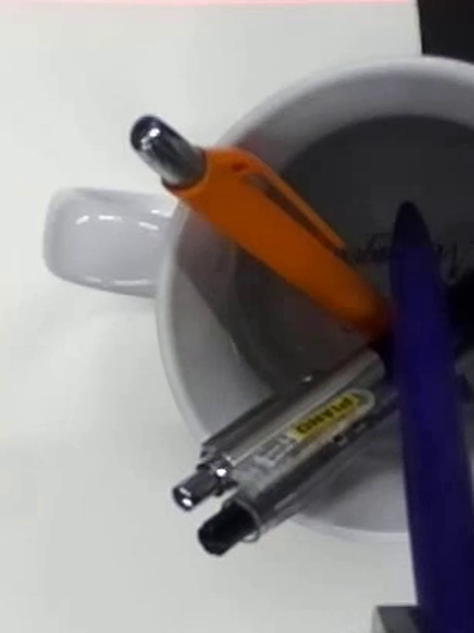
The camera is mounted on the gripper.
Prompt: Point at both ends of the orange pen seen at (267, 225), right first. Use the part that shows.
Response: (388, 326) and (139, 118)

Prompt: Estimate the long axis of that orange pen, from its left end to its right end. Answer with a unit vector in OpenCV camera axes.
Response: (0.56, 0.37, 0.74)

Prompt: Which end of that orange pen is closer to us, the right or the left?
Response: left

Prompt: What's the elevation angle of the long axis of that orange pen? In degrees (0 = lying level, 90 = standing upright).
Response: 52 deg

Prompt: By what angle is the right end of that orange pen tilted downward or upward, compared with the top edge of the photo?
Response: 40 deg down

